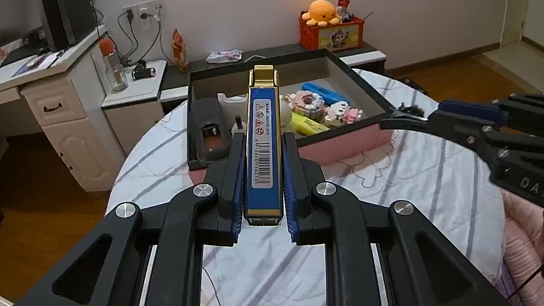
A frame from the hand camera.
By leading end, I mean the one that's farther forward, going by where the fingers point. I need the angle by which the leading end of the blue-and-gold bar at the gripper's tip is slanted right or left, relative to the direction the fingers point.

1 deg right

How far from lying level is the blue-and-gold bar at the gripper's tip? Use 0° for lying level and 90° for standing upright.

19 deg

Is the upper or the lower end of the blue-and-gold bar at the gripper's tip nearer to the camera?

lower

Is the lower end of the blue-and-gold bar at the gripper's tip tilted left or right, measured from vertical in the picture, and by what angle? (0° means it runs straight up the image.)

0 deg

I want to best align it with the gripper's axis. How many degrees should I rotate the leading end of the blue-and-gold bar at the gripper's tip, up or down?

turn it 32 deg down

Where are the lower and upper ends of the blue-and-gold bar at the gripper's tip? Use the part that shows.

x=264, y=226 and x=263, y=63

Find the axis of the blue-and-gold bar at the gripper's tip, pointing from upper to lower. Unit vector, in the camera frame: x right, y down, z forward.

(0.02, 0.90, -0.42)

